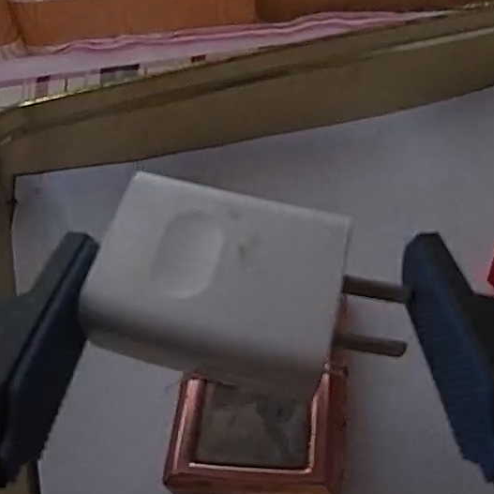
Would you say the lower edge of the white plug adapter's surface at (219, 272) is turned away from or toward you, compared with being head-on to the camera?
Toward.
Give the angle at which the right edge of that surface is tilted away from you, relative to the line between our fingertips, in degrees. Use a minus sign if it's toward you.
2
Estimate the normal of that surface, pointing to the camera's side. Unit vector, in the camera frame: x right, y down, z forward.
(0.04, -0.47, -0.88)
